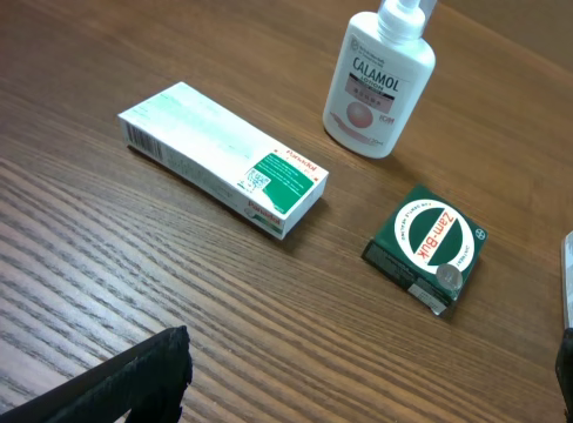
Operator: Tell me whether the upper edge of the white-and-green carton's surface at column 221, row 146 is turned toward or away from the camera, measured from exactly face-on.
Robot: Away
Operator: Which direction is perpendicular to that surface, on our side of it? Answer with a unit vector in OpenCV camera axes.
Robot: [0.10, -0.58, -0.81]
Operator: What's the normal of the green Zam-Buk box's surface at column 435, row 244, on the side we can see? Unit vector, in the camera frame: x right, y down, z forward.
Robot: [0.08, -0.53, -0.85]
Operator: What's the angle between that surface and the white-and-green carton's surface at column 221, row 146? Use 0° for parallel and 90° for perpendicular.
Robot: 4°
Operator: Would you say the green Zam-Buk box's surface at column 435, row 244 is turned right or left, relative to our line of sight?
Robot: Right
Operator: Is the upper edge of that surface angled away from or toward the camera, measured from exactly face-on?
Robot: Away
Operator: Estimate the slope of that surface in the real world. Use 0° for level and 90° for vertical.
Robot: 5°
